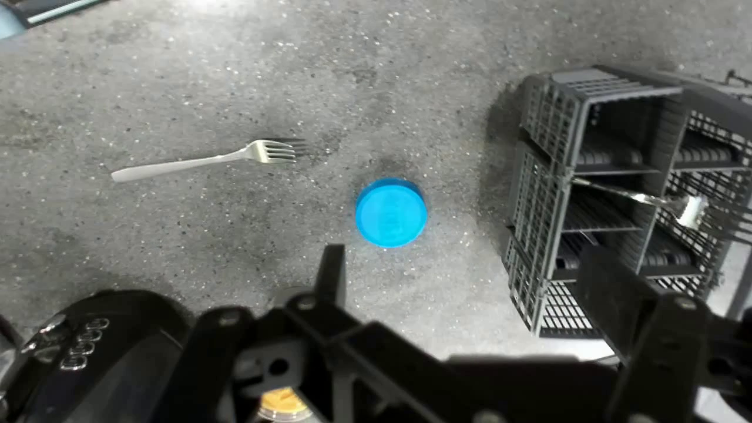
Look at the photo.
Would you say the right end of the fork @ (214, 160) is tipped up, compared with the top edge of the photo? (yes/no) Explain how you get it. Ends: right (303, 145); left (112, 176)
Result: yes
